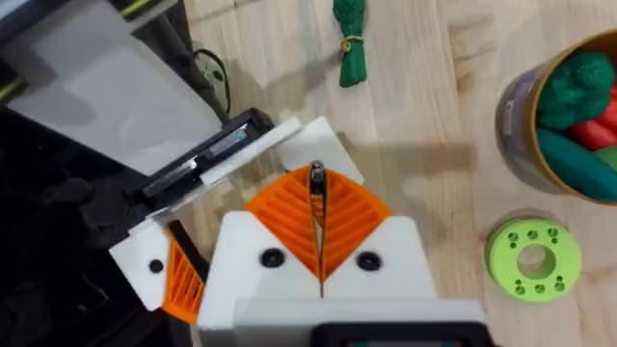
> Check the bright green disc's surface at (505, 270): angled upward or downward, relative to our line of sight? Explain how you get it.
Normal (right, down, forward): (-0.14, 0.08, -0.99)
Result: down
